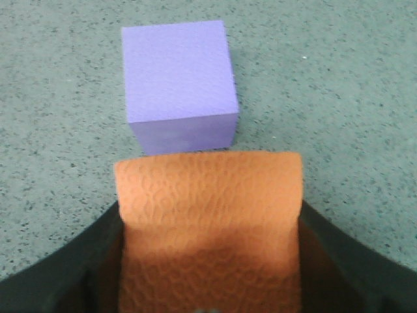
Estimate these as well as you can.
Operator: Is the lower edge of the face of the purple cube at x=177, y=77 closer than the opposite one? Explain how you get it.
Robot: Normal (right, down, forward): [0.02, -0.28, -0.96]
Result: yep
